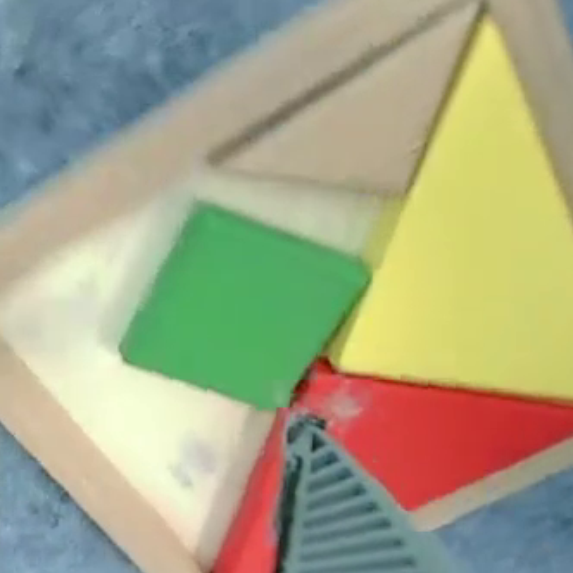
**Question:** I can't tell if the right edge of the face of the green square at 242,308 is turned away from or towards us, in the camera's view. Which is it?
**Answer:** away

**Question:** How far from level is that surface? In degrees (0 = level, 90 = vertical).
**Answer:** 3°

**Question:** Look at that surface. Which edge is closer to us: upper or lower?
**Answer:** upper

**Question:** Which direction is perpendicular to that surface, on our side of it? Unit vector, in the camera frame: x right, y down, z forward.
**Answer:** [0.24, 0.50, -0.83]

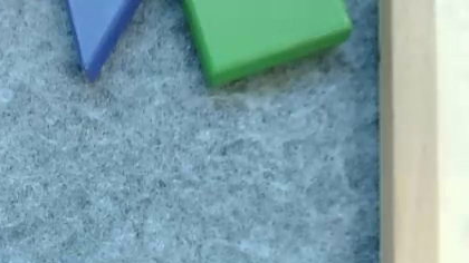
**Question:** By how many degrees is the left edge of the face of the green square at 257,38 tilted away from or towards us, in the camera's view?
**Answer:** towards by 8°

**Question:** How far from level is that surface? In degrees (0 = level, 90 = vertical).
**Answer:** 2°

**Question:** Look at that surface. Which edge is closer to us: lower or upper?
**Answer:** lower

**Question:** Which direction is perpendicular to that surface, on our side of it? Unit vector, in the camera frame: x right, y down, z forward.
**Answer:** [0.10, -0.28, -0.95]

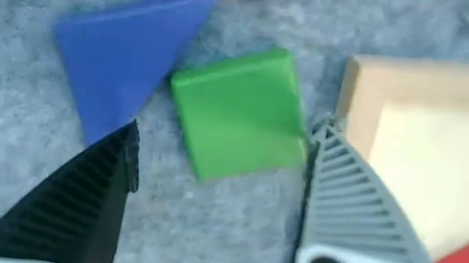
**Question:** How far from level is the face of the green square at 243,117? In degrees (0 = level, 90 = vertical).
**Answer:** 1°

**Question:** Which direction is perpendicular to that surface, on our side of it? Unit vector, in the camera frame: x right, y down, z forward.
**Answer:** [0.12, 0.45, -0.88]

